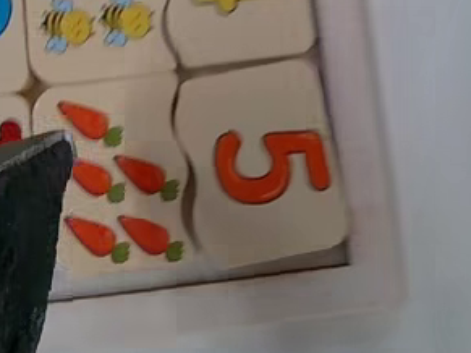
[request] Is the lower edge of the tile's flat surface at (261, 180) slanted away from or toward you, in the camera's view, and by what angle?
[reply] 3° away
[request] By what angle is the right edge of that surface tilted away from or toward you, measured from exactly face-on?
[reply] 6° away
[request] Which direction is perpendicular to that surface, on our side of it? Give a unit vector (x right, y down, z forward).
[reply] (0.07, 0.04, -1.00)
